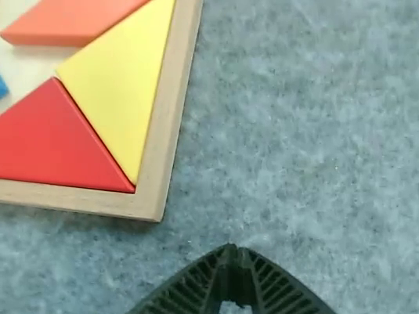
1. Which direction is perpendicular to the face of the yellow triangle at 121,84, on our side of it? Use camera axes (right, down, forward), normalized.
(-0.21, -0.30, -0.93)
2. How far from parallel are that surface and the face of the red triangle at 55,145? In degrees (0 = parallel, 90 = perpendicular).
2 deg
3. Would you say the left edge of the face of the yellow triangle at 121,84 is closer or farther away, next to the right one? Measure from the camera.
farther away
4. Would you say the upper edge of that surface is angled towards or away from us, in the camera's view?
away
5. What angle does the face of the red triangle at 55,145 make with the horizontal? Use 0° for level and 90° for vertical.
1 deg
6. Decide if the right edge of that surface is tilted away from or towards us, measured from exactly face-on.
towards
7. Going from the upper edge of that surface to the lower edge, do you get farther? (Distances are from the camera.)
nope
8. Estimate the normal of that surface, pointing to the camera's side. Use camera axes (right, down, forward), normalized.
(-0.23, -0.28, -0.93)
